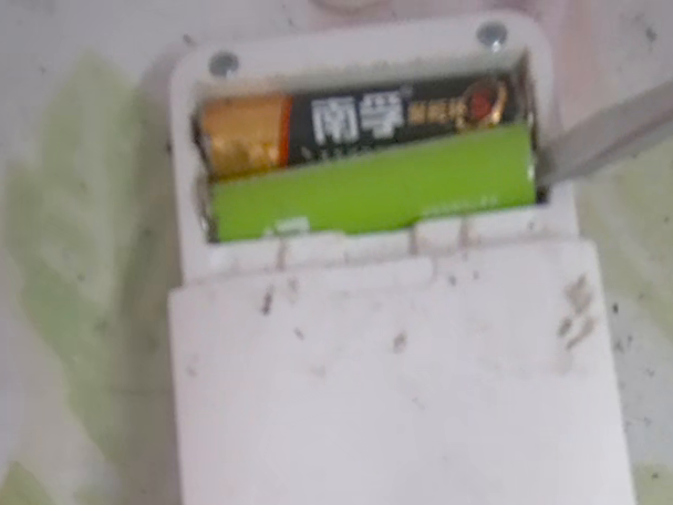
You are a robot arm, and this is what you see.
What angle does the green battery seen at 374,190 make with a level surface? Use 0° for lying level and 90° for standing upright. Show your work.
Ends: left 210,219; right 535,162
Axis, right to left (right, down, forward): [-0.98, 0.19, 0.06]
Up: [0.05, -0.40, -0.91]
Result: 10 degrees

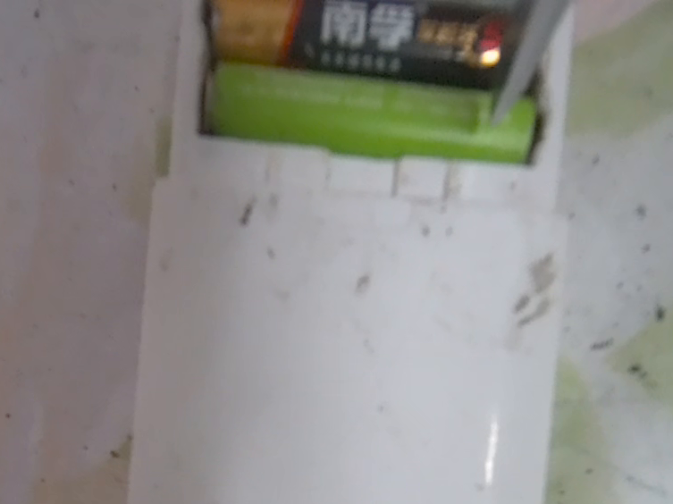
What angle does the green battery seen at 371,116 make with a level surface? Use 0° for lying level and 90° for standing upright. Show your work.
Ends: right 535,131; left 211,101
Axis, left to right (right, down, forward): [1.00, 0.09, 0.02]
Up: [-0.20, -0.33, -0.92]
Result: 14 degrees

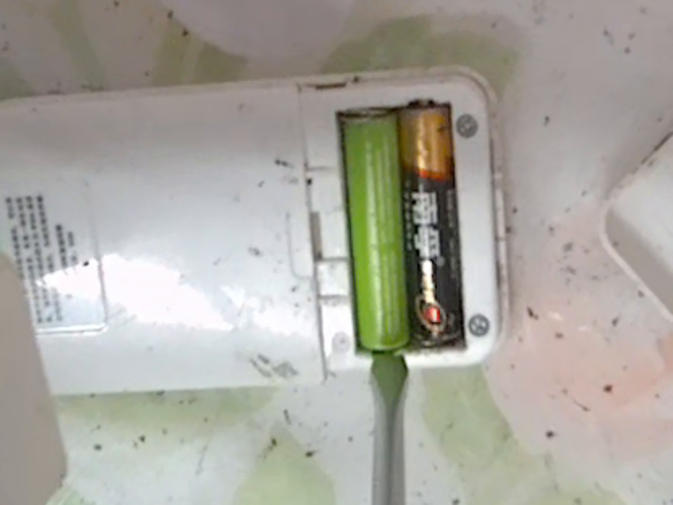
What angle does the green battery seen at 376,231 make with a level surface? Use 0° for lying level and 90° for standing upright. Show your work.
Ends: upper 366,110; lower 386,353
Axis, lower to upper (right, down, forward): [-0.09, -0.98, -0.17]
Up: [-0.20, 0.04, -0.98]
Result: 8 degrees

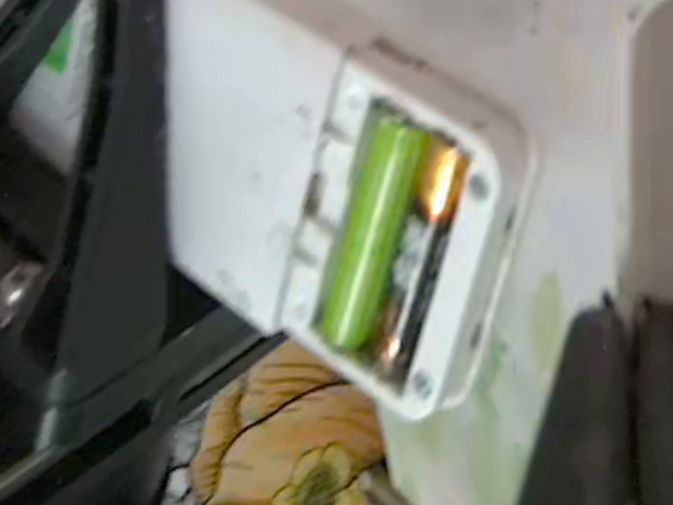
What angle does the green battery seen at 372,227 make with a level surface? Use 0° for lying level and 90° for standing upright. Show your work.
Ends: lower 339,350; upper 402,113
Axis, upper to lower (right, down, forward): [-0.19, 0.79, 0.59]
Up: [-0.91, 0.32, -0.27]
Result: 15 degrees

